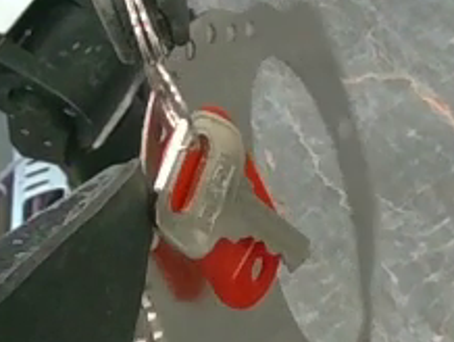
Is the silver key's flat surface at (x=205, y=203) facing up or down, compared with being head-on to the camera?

down

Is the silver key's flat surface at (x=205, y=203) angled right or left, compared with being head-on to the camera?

right

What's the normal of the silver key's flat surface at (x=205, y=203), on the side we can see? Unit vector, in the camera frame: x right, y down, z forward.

[0.37, 0.50, -0.78]

